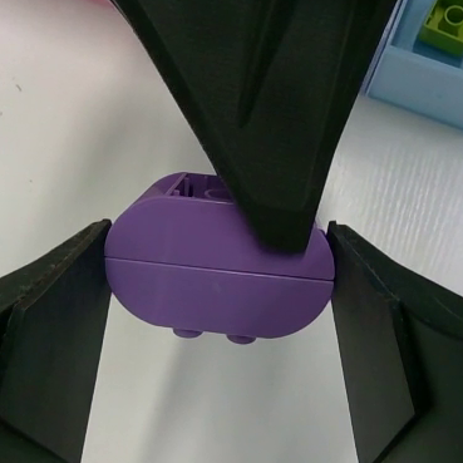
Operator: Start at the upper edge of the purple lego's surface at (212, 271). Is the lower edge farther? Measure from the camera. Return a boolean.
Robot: True
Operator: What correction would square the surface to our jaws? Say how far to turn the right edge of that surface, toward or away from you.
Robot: Turn it 4° away from me.
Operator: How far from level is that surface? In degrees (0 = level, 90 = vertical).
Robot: 21°.
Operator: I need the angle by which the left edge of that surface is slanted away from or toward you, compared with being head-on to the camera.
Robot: 7° away from me.
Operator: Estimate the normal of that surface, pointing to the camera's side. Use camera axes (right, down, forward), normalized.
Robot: [-0.08, 0.29, -0.95]
